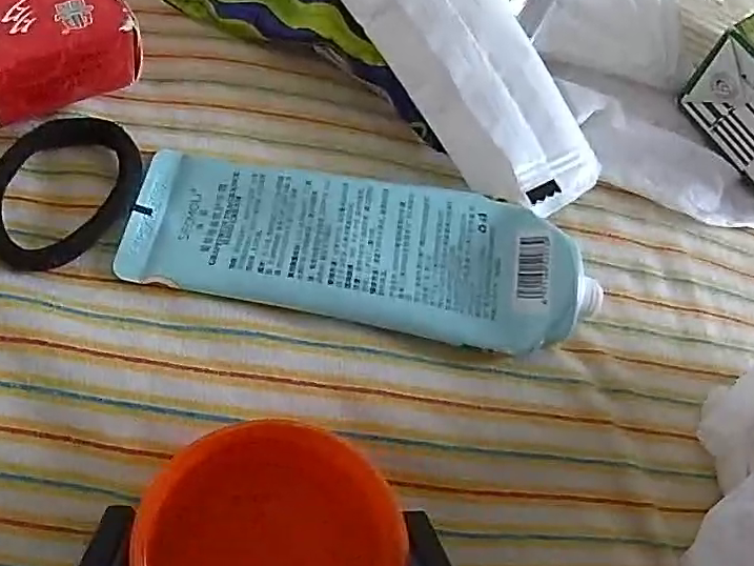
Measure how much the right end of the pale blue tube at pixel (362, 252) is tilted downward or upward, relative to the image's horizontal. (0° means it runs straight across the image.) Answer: Down by 12 degrees.
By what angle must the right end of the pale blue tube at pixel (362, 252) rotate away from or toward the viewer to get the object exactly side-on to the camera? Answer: Turn it toward the viewer by 2 degrees.
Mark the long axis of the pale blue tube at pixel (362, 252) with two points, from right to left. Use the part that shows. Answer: (599, 308) and (122, 208)
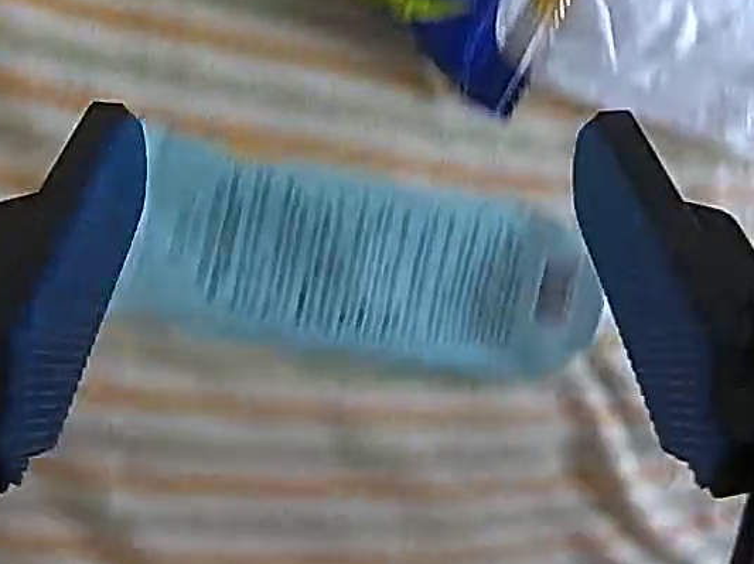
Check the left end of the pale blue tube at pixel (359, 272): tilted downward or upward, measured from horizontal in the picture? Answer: Up.
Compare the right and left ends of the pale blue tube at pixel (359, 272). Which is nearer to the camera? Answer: Left.
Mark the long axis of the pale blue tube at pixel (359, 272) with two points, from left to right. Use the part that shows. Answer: (120, 214) and (601, 311)
